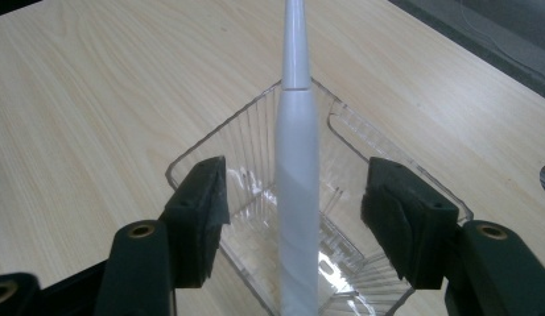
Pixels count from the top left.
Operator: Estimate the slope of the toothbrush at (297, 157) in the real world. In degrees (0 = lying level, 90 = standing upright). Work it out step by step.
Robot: Ends: lower (300, 315); upper (294, 0)
Axis, upper to lower (right, down, forward): [0.03, 0.98, 0.18]
Up: [0.03, -0.47, -0.88]
Result: 38 deg
